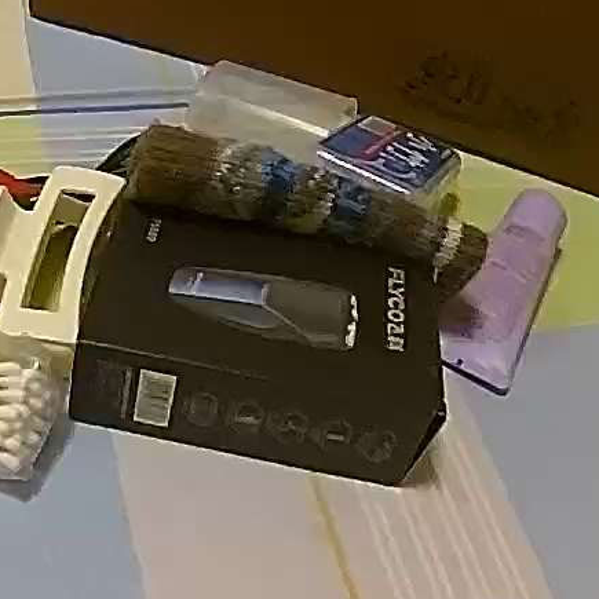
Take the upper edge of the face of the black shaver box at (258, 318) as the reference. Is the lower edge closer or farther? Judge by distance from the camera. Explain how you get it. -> Normal (right, down, forward): [0.20, -0.67, -0.71]
Result: Closer
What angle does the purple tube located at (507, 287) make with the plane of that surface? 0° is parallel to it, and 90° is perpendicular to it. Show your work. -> Ends: lower (464, 380); upper (548, 193)
Axis, upper to lower (right, down, forward): [-0.45, 0.72, -0.52]
Other normal: [0.20, -0.67, -0.71]
Result: 12 degrees
